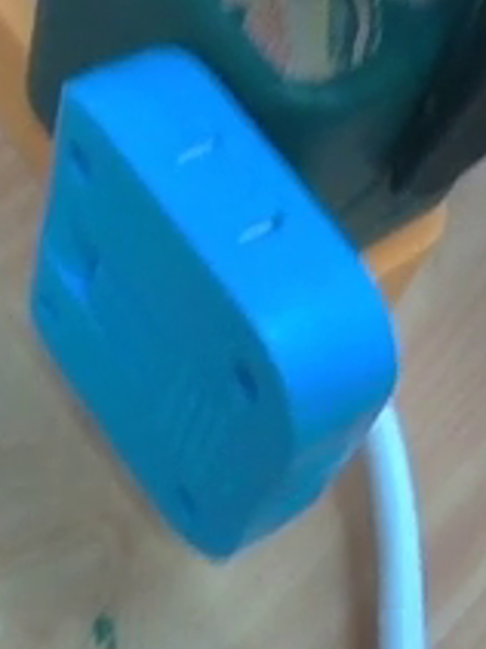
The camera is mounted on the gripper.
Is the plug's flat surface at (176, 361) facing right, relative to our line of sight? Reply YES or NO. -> NO
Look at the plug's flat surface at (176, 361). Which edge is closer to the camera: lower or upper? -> the upper edge
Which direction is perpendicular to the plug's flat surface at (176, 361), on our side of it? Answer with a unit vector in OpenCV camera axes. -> [-0.76, 0.42, -0.50]
